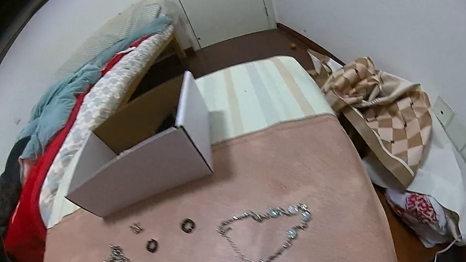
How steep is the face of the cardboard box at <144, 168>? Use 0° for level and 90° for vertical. 90 degrees
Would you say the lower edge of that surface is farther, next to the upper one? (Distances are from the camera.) yes
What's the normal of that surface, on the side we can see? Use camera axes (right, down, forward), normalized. [0.13, 0.63, -0.76]
